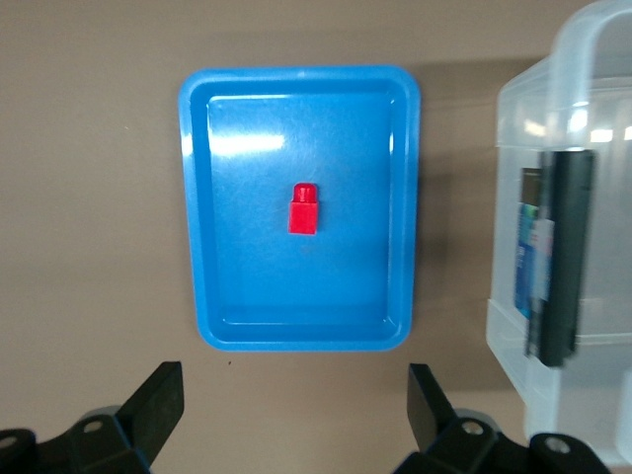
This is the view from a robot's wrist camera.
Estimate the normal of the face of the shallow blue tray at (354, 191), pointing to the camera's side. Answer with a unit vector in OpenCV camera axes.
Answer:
(-0.02, 0.21, -0.98)
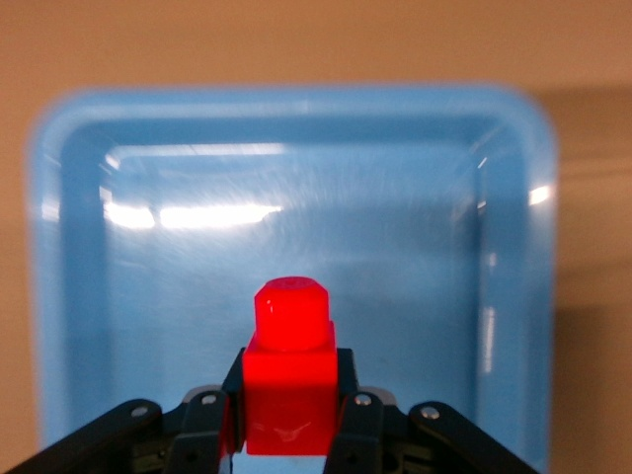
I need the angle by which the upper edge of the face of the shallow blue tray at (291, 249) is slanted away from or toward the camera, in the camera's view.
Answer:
Toward by 4 deg.
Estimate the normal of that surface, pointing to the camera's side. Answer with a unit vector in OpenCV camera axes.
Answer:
(-0.02, 0.04, -1.00)
